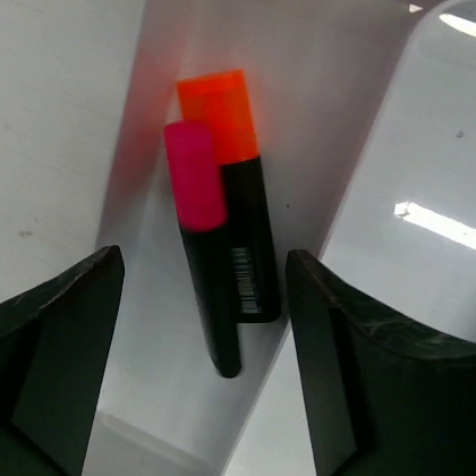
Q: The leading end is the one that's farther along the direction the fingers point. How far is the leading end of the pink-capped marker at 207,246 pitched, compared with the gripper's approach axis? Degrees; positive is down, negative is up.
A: -60
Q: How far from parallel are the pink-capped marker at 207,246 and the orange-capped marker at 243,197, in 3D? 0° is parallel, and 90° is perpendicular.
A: 3 degrees
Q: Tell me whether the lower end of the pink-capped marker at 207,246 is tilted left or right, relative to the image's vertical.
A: right
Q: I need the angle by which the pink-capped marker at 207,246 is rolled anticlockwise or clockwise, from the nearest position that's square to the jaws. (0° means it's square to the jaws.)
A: anticlockwise by 10 degrees
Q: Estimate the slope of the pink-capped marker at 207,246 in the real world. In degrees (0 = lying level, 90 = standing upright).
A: 3 degrees
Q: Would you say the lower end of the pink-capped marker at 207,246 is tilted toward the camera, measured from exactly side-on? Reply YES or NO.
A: NO
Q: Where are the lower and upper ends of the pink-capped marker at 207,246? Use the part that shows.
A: 231,377 and 185,120
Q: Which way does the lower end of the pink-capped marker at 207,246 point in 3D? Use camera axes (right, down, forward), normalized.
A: x=0.13, y=0.90, z=0.42
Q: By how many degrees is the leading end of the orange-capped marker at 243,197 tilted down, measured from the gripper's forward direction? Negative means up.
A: -59
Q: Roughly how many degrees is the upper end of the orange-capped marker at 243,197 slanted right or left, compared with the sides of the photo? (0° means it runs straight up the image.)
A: left by 11 degrees
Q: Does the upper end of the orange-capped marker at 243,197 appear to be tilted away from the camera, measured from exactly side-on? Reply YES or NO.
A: NO
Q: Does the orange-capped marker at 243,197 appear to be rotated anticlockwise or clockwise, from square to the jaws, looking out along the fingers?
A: anticlockwise
